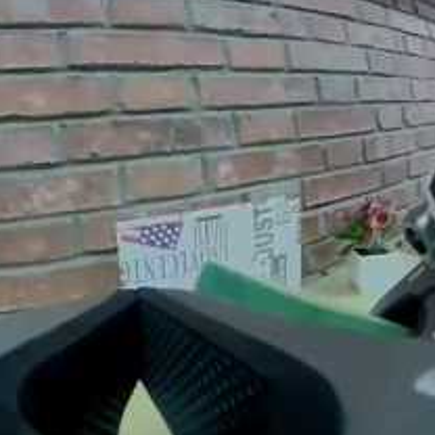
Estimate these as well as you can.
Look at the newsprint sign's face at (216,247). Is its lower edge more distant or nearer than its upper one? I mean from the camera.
more distant

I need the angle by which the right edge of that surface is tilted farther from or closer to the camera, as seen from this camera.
farther from the camera by 28 degrees

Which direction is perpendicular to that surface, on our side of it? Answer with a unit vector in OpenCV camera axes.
(0.45, 0.19, -0.87)

